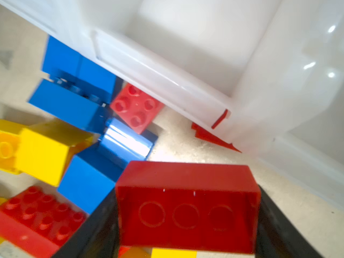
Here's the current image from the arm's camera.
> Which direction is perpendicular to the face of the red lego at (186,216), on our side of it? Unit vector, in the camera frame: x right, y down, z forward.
(-0.13, 0.22, -0.97)
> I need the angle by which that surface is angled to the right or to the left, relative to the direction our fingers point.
4 degrees left
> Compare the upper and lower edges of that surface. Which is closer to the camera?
upper
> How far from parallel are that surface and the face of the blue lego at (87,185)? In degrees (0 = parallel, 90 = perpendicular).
3 degrees
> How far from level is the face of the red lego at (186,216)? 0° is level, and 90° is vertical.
5 degrees
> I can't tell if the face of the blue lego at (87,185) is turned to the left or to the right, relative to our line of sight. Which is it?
left
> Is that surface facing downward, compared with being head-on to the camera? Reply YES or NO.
YES
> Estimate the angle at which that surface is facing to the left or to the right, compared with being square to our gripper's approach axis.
7 degrees left
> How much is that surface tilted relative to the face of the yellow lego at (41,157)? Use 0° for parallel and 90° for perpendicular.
1 degree
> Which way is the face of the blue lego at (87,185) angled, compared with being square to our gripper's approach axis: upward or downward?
up
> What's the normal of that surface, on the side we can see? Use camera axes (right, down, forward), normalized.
(-0.17, 0.21, -0.96)
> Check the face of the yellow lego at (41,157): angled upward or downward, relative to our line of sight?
down
